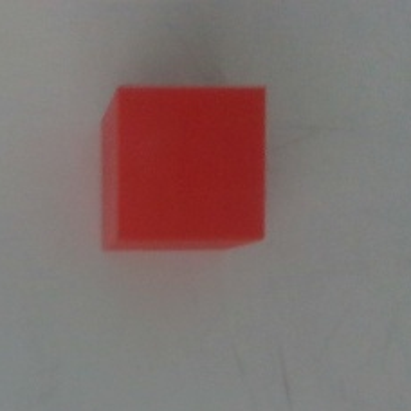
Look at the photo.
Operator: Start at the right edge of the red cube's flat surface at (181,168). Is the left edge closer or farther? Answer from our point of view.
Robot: closer
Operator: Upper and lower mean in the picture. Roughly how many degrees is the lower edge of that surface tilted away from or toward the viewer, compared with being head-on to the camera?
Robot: 6 degrees toward
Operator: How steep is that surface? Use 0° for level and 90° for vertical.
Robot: 4 degrees
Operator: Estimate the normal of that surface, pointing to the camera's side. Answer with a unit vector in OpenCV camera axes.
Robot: [0.19, -0.05, -0.98]
